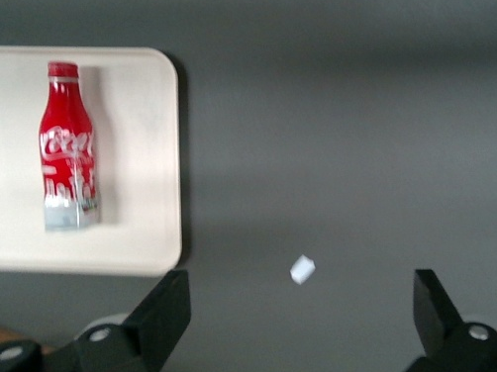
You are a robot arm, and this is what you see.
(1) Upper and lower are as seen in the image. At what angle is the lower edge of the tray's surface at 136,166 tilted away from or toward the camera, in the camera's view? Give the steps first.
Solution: Normal (right, down, forward): [-0.21, 0.19, -0.96]
Result: away by 9°
